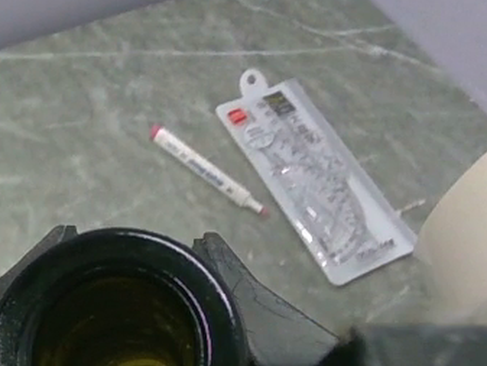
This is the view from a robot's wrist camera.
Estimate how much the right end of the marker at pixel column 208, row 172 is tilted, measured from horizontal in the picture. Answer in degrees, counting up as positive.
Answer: -37
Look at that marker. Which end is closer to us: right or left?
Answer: right
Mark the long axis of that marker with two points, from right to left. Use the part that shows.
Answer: column 266, row 215 and column 151, row 129
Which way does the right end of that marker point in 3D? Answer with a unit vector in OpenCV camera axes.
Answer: (0.79, 0.59, -0.16)
